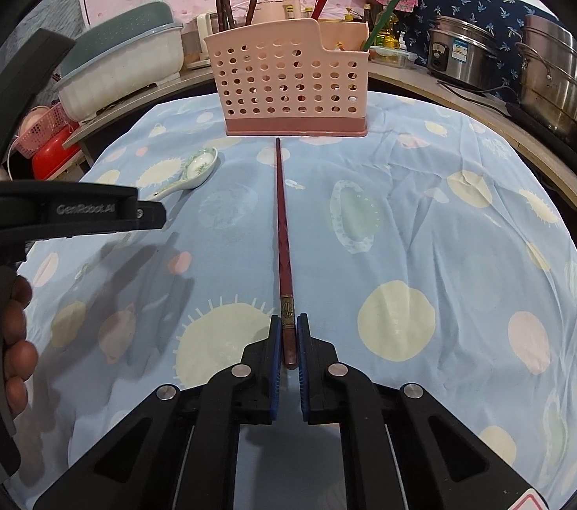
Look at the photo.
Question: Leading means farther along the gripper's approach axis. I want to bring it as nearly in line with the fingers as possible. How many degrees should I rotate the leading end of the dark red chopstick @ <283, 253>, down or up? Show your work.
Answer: Ends: upper <277, 137>; lower <291, 369>
Axis, lower to upper (right, down, forward): (-0.06, -0.77, 0.63)
Fingers: (0.01, -0.22, 0.98)
Result: turn it down by 38°

